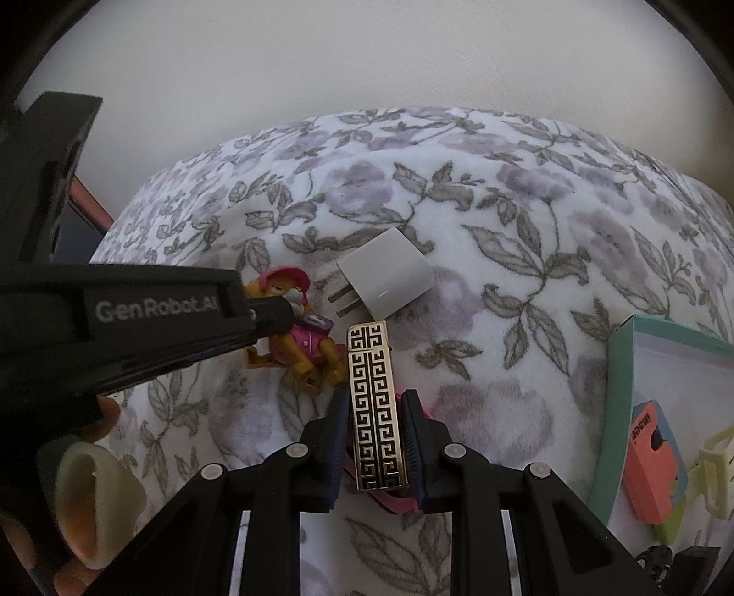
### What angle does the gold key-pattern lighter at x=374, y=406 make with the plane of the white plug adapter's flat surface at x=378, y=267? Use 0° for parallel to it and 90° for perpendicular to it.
13 degrees

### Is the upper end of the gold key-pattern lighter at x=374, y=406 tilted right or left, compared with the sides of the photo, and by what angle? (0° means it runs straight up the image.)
left by 5 degrees

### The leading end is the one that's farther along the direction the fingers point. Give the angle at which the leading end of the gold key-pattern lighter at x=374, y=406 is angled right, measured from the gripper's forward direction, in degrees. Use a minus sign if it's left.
-6

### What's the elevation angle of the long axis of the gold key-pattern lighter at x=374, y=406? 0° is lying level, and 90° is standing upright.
12 degrees

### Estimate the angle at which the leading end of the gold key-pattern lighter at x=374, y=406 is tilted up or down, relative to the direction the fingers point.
up by 37 degrees

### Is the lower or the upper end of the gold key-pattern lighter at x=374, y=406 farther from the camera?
the upper end

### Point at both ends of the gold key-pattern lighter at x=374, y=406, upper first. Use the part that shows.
x=367, y=322 and x=382, y=490

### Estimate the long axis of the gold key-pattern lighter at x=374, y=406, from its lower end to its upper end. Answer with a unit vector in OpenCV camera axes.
[-0.07, -0.72, 0.69]

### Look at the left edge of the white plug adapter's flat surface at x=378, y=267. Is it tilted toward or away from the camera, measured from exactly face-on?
away from the camera

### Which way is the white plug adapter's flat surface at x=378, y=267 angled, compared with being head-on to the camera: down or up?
up

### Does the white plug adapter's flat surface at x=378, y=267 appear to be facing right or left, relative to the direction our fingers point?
left

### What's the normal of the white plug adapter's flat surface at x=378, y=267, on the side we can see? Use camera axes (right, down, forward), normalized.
[-0.27, -0.48, -0.84]

